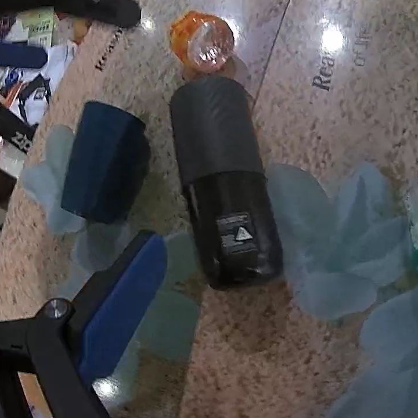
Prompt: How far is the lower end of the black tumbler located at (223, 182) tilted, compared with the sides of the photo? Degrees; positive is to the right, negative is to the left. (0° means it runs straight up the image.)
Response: 10

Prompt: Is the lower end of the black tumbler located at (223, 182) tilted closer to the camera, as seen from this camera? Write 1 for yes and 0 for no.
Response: 1

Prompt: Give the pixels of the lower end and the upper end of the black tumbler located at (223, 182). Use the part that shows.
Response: (244, 286) and (207, 76)

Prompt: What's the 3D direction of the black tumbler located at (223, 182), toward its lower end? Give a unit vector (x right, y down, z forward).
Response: (0.16, 0.96, -0.25)

